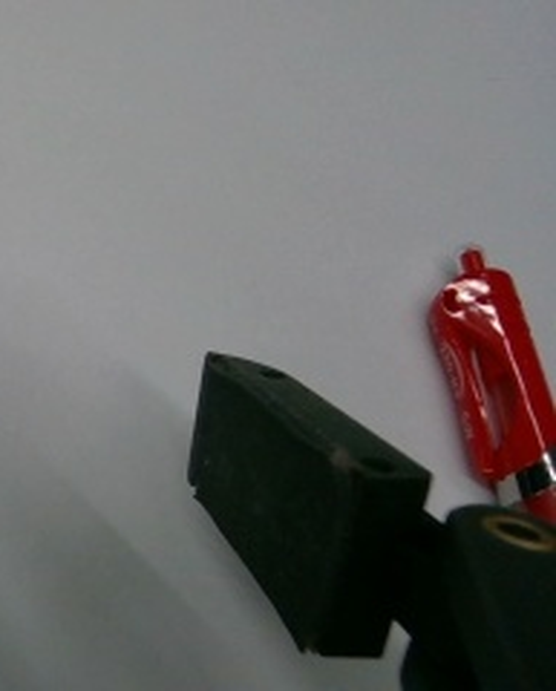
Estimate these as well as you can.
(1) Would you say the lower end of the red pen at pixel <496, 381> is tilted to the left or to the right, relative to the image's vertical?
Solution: to the right
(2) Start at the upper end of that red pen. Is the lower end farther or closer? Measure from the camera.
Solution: closer
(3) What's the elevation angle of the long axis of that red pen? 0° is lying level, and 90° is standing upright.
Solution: 2°
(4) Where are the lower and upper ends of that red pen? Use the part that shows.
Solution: <531, 522> and <465, 249>
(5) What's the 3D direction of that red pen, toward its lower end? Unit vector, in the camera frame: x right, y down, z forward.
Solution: (0.01, 0.82, -0.58)
